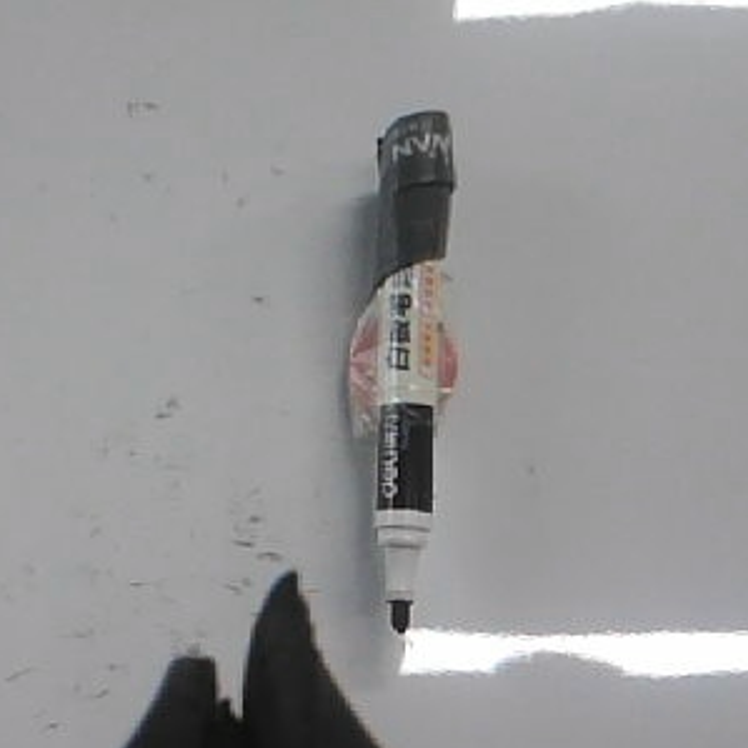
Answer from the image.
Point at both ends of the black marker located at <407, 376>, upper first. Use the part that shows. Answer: <414, 111> and <401, 631>
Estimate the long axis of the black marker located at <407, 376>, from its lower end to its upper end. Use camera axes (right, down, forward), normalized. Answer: [0.02, -0.97, 0.25]
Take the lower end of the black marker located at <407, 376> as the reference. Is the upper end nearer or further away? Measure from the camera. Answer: further away
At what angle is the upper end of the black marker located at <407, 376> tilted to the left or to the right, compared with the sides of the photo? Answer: 1 degree right
